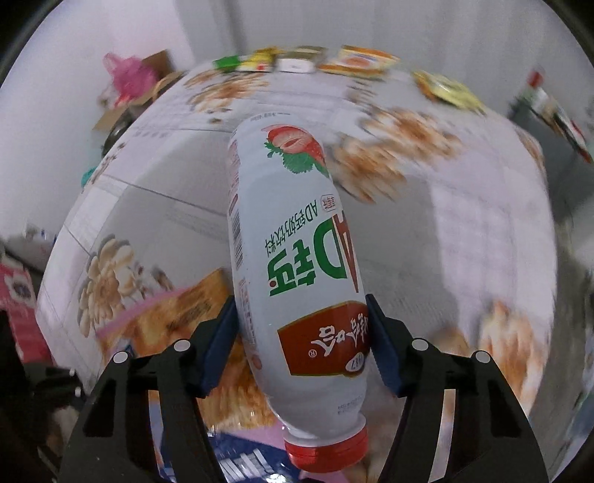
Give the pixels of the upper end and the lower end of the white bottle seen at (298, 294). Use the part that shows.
(273, 111) and (327, 472)
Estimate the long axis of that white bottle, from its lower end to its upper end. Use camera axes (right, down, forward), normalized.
x=-0.14, y=-0.94, z=0.32
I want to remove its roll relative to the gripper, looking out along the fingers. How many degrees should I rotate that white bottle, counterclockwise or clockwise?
Turn it 10° clockwise
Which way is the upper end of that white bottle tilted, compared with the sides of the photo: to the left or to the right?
To the left
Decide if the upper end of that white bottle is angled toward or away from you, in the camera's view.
Away from me
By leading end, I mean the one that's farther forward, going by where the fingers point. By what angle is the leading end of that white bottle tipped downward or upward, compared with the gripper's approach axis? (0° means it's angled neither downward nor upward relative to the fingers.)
57° upward
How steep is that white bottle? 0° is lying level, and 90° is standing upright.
9°
